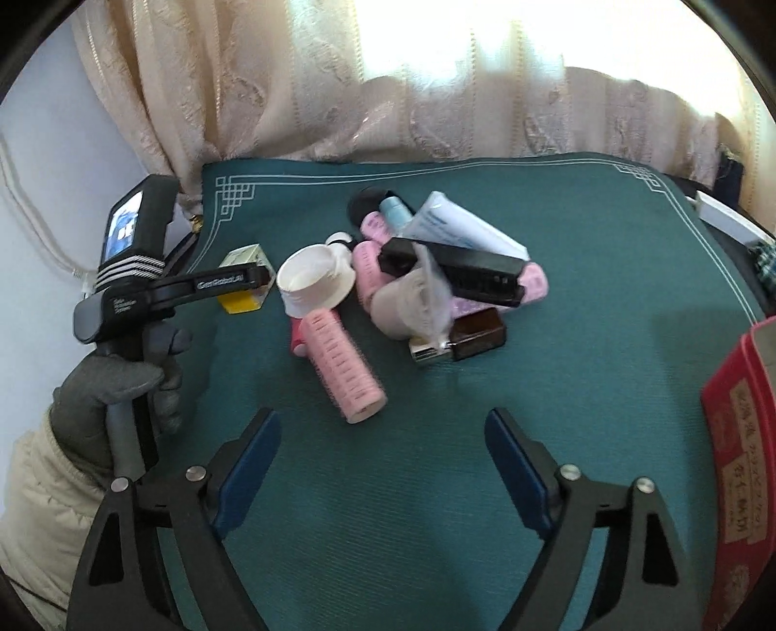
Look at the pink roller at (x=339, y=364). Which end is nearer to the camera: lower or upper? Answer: the lower end
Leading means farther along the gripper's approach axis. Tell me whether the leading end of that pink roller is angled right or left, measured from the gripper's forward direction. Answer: left
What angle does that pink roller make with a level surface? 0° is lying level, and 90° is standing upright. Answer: 14 degrees
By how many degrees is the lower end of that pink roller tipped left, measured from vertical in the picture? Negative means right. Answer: -28
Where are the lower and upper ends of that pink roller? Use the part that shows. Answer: (x=368, y=417) and (x=312, y=311)
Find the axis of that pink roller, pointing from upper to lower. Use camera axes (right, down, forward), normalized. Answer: (0.49, 0.71, -0.50)
